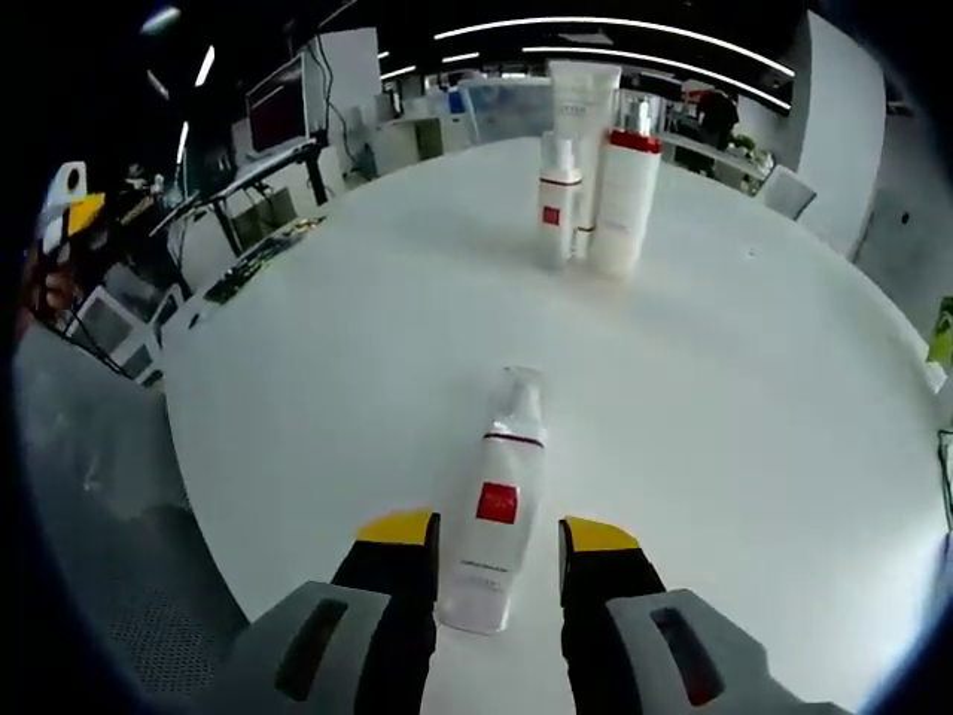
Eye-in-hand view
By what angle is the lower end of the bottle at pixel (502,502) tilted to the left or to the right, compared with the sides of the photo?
14° to the left.
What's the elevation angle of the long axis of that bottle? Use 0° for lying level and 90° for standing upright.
2°.
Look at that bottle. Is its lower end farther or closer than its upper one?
Closer.
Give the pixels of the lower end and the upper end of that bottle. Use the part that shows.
(467,631) and (533,369)
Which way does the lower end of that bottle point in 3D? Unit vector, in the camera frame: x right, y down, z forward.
(-0.28, 0.71, -0.65)
